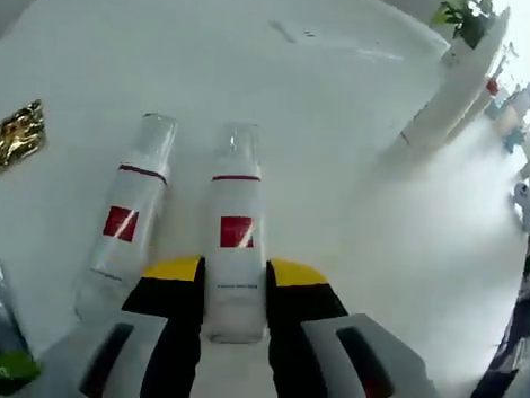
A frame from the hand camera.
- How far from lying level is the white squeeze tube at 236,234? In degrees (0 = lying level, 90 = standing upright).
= 3°
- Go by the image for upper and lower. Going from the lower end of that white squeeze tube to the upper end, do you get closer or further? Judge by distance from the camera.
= further
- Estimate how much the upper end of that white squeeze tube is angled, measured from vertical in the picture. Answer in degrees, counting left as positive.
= -1
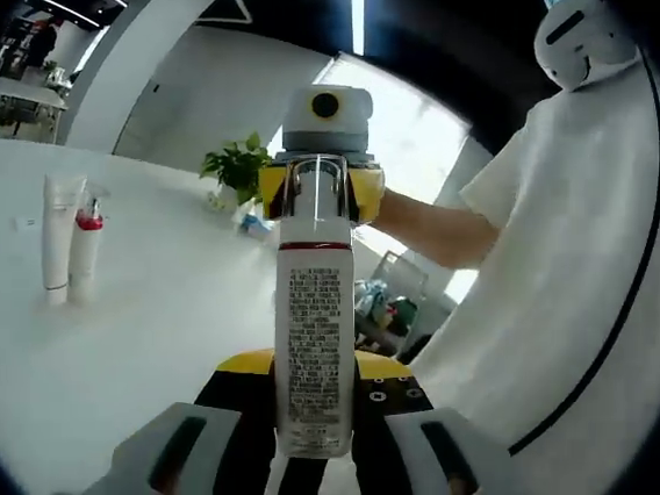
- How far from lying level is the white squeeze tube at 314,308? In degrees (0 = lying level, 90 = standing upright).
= 52°
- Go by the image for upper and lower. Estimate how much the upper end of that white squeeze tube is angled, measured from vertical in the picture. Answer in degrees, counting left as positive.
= 0
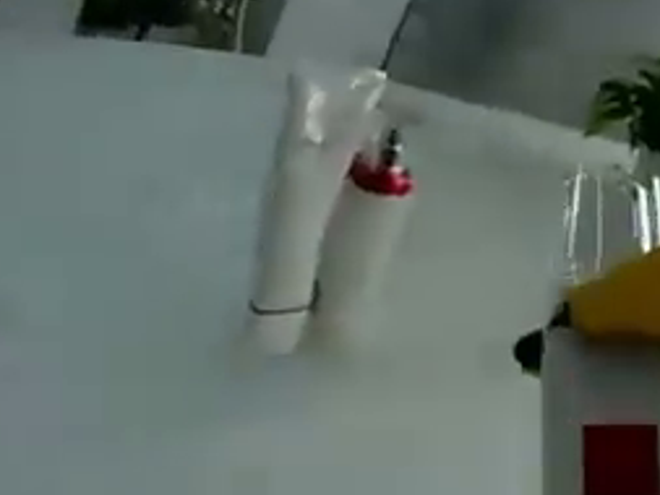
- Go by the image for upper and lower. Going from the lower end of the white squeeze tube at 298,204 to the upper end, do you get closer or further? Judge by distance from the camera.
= closer
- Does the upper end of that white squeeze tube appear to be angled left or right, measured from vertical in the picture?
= right
